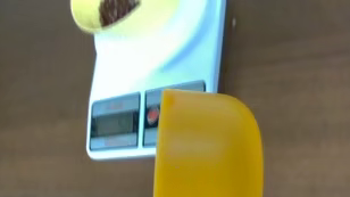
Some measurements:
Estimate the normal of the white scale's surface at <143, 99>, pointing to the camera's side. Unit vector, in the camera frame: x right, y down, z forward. (-0.52, -0.32, -0.79)
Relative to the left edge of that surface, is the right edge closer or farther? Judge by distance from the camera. closer
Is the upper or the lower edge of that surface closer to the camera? the lower edge
